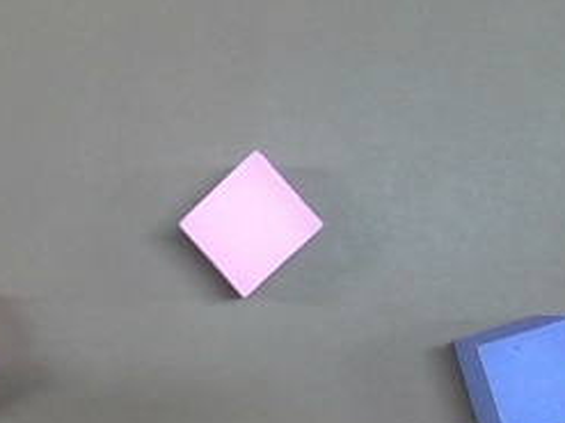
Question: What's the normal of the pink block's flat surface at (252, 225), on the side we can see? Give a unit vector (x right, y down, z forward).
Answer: (0.02, -0.06, -1.00)

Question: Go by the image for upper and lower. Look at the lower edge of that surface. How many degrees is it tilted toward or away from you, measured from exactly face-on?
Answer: 3° toward.

